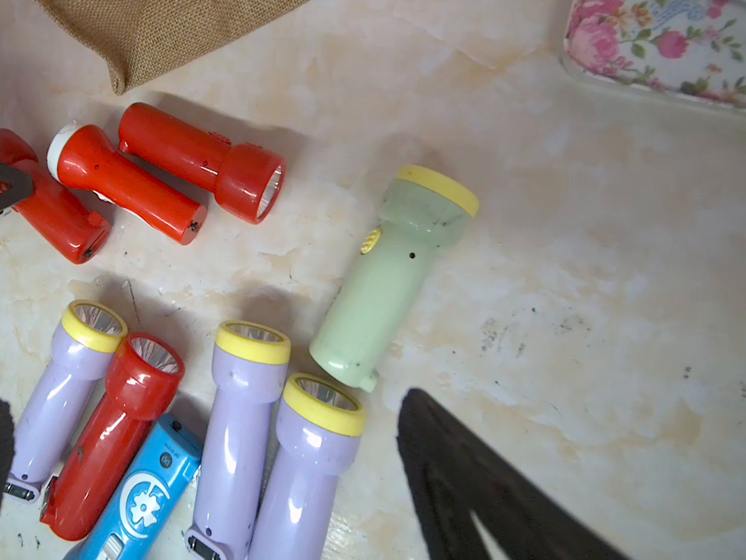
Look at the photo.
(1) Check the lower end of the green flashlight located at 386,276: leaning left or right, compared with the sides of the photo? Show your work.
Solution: Ends: lower 329,373; upper 445,176
Result: left
